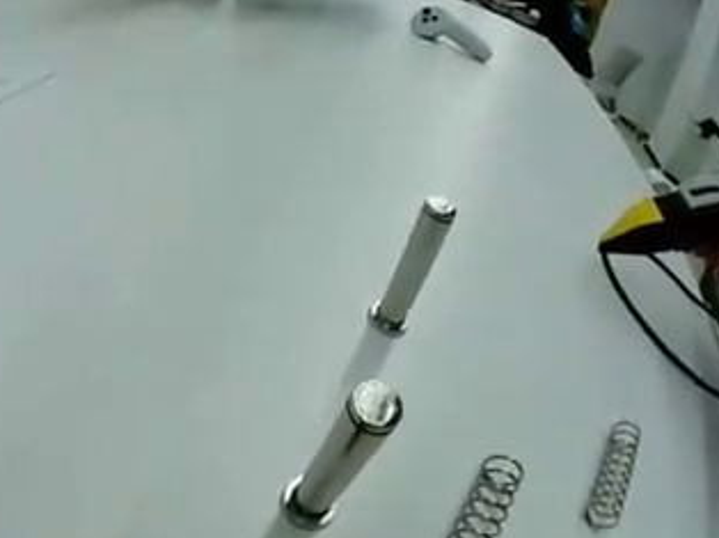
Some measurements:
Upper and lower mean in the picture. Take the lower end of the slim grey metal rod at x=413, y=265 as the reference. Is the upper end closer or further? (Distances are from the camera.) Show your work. Ends: upper x=443, y=199; lower x=382, y=331
Axis, lower to upper (right, down, forward): x=0.28, y=-0.72, z=-0.64
Result: closer
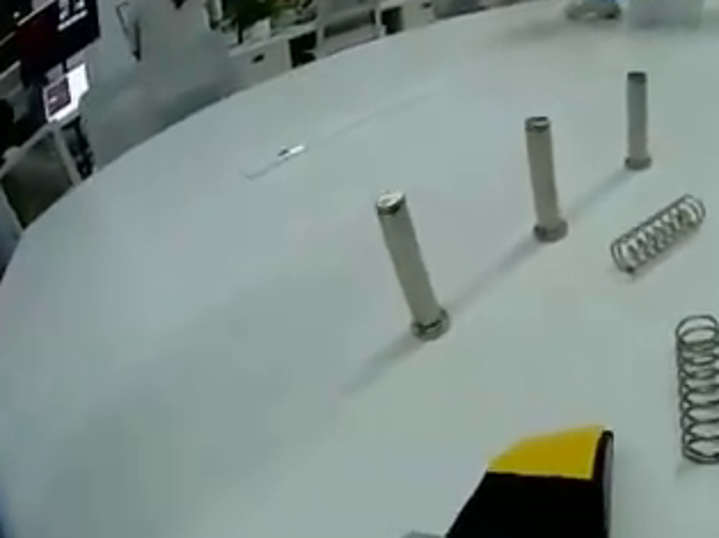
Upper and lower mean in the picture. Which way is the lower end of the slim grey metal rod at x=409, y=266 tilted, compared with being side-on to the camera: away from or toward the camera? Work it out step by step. Ends: lower x=436, y=338; upper x=388, y=194
Axis, upper to lower (right, down, forward): x=0.33, y=0.79, z=0.51
Result: away from the camera
